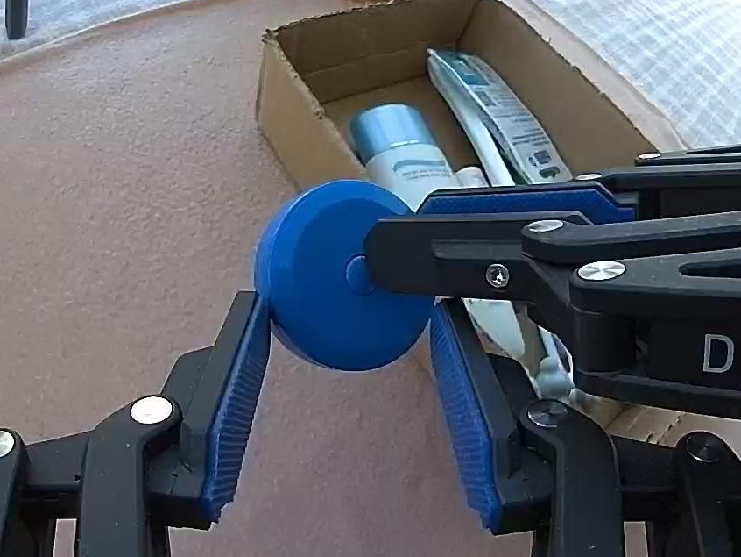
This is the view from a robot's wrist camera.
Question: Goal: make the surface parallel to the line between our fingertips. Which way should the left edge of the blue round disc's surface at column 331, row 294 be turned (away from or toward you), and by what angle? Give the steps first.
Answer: Normal (right, down, forward): (0.27, -0.05, -0.96)
Line between the fingertips: (1.00, 0.00, 0.05)
Result: Turn it away from me by 13°.

